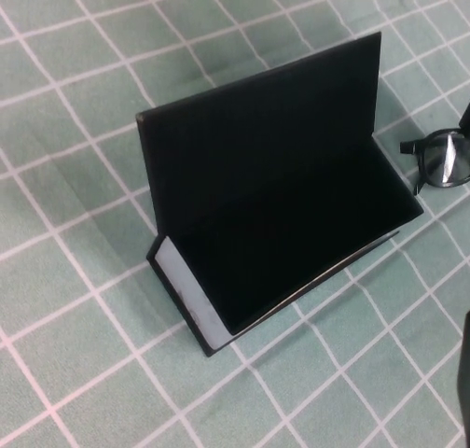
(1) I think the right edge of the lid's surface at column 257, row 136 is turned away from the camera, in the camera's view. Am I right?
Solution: Yes
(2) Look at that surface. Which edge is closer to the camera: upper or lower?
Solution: The upper edge
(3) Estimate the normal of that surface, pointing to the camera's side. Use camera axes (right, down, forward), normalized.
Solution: [0.60, 0.53, -0.60]
